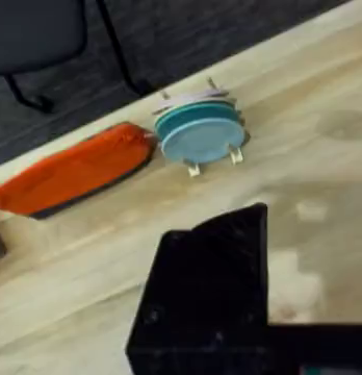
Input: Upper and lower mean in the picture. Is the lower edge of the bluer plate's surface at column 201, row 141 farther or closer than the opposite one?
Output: farther
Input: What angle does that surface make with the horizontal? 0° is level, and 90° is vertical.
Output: 78°
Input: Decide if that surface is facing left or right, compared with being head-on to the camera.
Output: right
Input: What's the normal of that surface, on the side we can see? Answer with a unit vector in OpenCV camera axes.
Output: [0.19, 0.88, -0.43]
